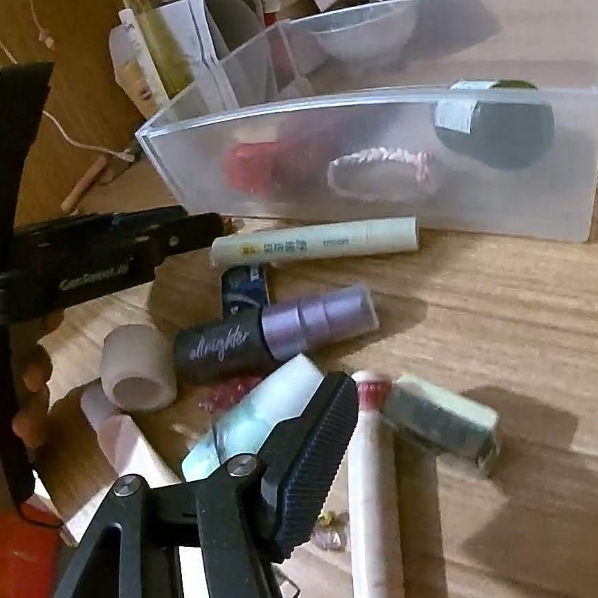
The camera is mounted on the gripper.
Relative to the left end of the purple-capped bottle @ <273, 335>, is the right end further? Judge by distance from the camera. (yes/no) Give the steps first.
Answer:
Ends: right <373, 305>; left <175, 365>
Axis, left to right (right, down, forward): [0.95, -0.28, -0.16]
Result: No
